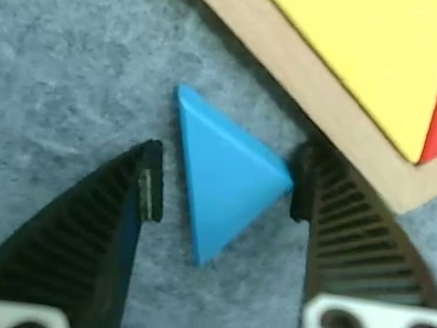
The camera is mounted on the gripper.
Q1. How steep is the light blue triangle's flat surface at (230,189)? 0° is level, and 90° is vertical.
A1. 1°

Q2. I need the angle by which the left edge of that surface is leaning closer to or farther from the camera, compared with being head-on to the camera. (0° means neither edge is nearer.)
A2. 3° closer

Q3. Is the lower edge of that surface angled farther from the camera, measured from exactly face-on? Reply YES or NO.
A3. YES

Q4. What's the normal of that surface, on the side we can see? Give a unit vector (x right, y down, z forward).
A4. (0.02, 0.54, -0.84)

